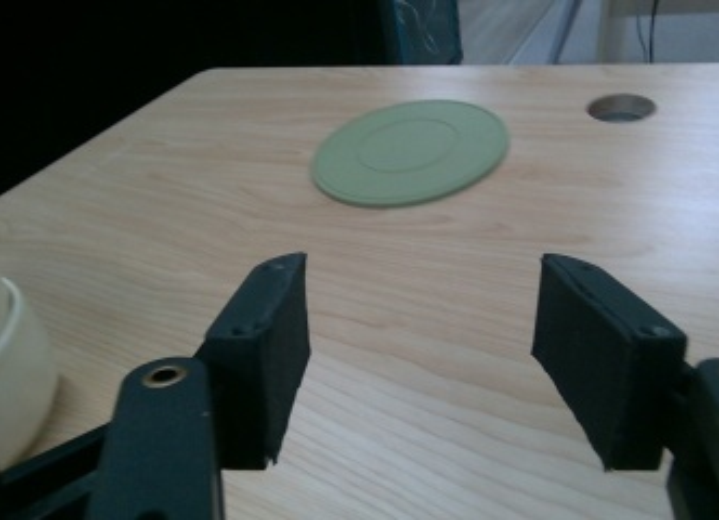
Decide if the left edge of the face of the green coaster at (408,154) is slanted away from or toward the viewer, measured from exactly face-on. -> away
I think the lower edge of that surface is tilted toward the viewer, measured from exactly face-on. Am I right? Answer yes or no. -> yes
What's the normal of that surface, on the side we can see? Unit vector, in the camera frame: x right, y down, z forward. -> x=-0.23, y=-0.72, z=-0.65
